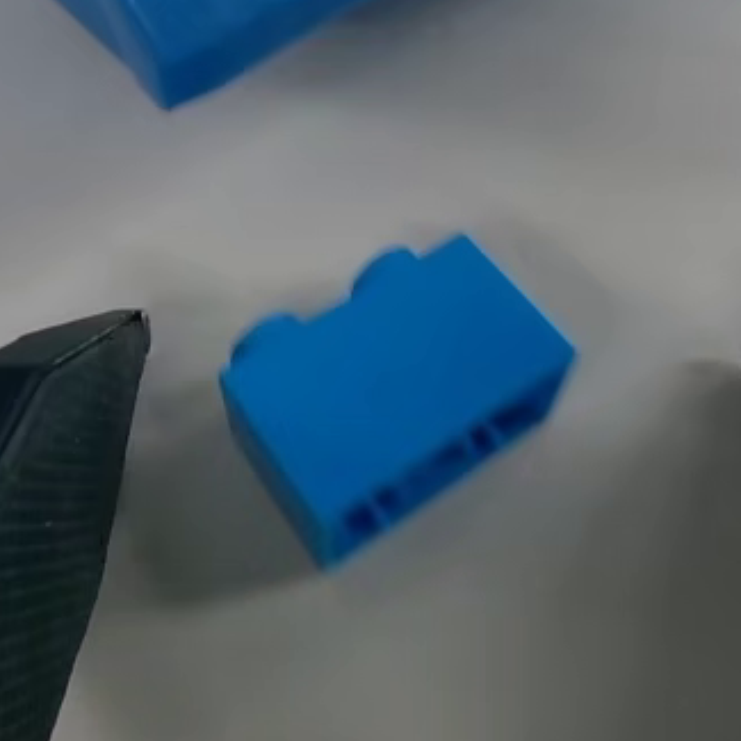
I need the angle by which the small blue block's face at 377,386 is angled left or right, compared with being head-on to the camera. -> 0 deg
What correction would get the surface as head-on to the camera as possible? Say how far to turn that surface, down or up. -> turn it down by 27 deg
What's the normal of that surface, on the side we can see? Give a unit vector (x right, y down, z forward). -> [0.00, -0.48, -0.88]
